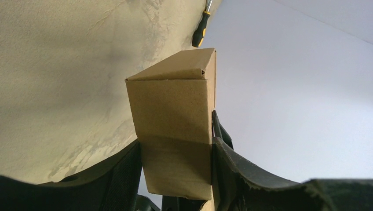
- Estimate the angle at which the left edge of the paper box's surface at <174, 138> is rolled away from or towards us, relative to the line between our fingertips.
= Away by 8 deg.
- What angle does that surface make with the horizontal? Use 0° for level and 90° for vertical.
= 82 deg.
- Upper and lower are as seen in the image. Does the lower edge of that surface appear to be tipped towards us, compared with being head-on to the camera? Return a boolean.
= False
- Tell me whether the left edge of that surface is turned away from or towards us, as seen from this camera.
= Away.
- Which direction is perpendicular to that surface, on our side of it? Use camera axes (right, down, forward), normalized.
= x=-0.15, y=0.37, z=-0.92
